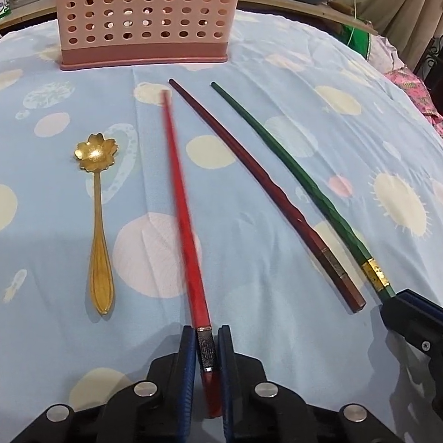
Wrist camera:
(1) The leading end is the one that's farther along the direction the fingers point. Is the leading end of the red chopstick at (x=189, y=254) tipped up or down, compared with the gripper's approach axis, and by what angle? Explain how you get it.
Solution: Ends: upper (x=164, y=90); lower (x=218, y=416)
Axis, lower to upper (right, down, forward): [-0.20, -0.81, 0.56]
Fingers: [-0.06, -0.14, 0.99]
Result: up by 47 degrees
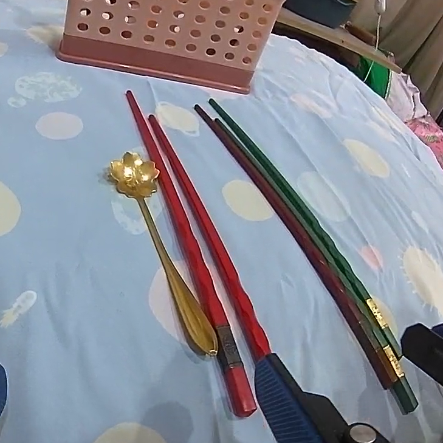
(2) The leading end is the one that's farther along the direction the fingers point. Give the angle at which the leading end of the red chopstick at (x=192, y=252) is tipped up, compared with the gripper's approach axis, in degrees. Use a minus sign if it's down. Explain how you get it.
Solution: Ends: upper (x=127, y=91); lower (x=249, y=415)
Axis, lower to upper (right, down, forward): [-0.34, -0.73, 0.59]
Fingers: [-0.25, -0.17, 0.95]
Result: 38
